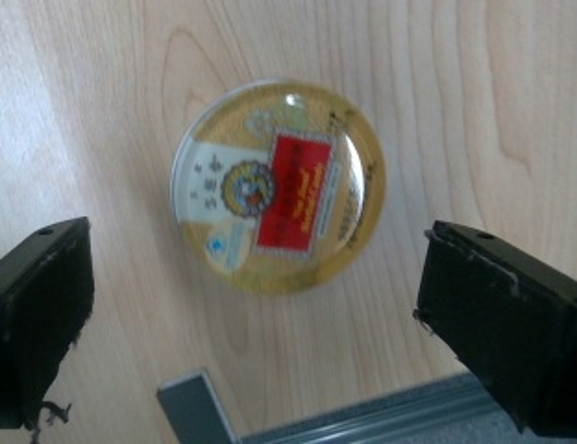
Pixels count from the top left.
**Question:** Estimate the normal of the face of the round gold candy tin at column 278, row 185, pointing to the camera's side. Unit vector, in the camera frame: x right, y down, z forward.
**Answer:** (0.31, 0.26, -0.92)

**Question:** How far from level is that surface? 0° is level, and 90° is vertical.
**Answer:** 1 degree

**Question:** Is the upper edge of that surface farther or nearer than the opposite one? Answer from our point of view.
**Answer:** nearer

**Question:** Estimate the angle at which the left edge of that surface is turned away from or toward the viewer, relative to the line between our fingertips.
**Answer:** 8 degrees toward the viewer

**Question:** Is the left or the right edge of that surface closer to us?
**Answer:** the left edge

